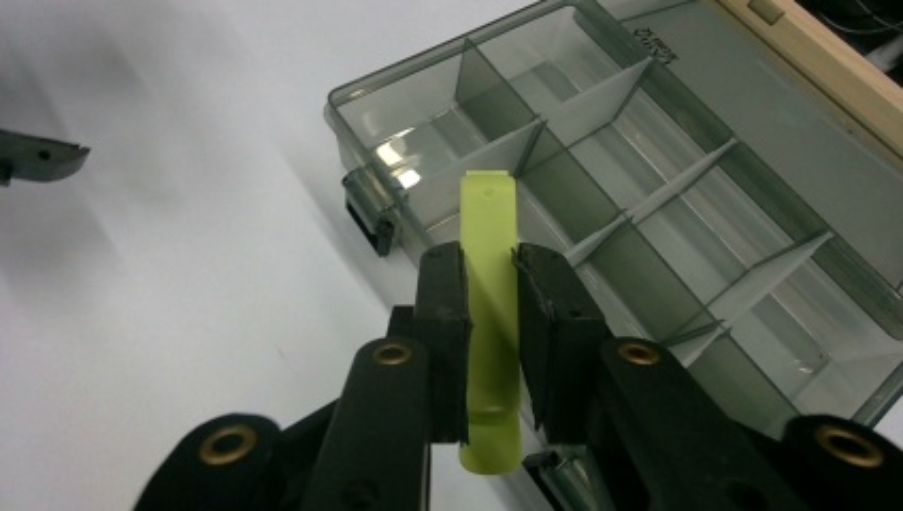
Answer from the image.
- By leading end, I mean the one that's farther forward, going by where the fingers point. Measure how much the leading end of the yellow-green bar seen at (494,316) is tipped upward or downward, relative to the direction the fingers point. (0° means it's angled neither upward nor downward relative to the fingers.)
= 56° upward.
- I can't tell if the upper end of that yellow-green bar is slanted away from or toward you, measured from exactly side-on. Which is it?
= Away from me.
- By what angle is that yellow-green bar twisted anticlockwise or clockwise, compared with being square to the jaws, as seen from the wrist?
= 1° anticlockwise.
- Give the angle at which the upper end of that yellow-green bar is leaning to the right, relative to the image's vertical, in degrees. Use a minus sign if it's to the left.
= -2
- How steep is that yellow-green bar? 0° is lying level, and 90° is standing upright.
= 7°.
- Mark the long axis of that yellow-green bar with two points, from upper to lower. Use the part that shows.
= (489,170) and (499,473)
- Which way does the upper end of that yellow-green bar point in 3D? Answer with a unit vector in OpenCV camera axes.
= (-0.01, -0.96, 0.27)
